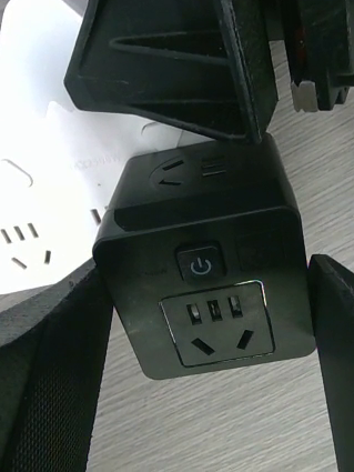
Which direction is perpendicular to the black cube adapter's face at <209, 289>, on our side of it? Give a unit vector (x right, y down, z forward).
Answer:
x=-0.10, y=0.49, z=-0.87
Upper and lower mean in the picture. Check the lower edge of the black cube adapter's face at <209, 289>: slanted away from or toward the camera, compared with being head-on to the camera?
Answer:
away
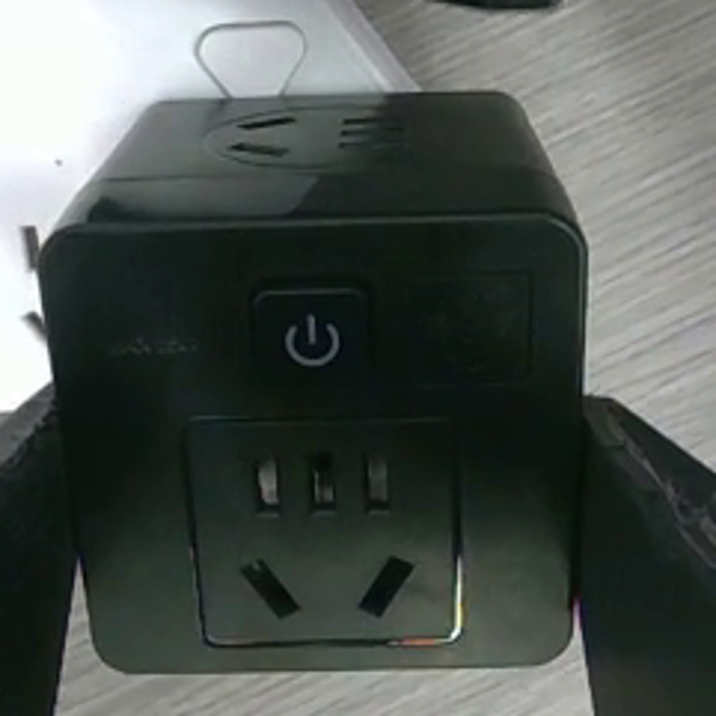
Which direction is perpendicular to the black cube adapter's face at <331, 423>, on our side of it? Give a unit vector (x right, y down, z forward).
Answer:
x=-0.03, y=0.39, z=-0.92
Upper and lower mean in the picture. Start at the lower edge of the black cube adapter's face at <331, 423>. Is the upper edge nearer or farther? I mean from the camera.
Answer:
nearer
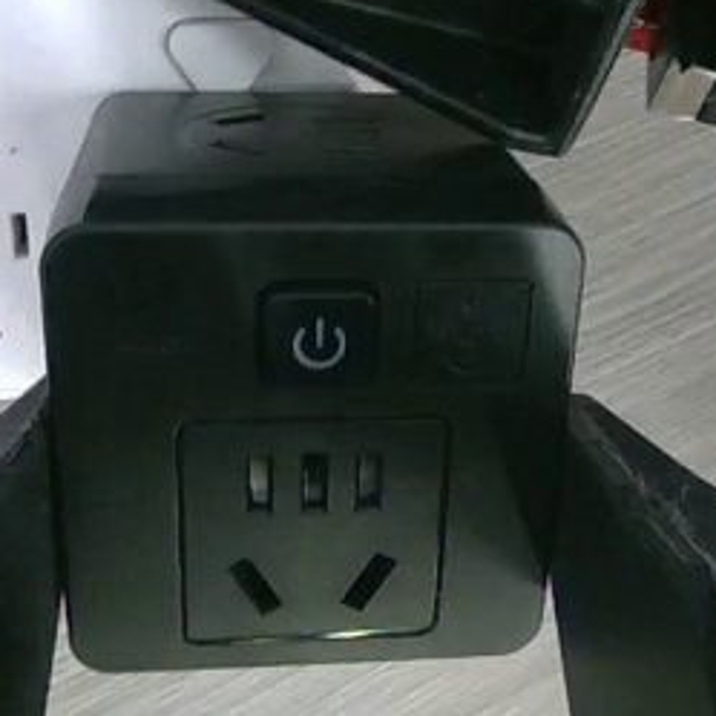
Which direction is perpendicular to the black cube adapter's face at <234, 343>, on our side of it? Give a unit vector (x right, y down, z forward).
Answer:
x=0.08, y=0.32, z=-0.94
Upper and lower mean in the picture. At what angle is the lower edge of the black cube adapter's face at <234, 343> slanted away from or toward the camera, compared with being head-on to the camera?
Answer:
18° away
